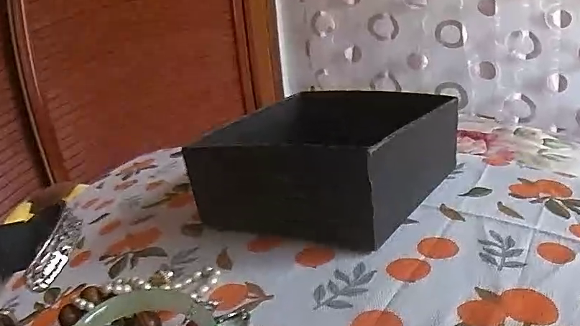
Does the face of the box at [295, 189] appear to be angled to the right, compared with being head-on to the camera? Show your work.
Normal (right, down, forward): [-0.56, 0.38, -0.74]
Result: no
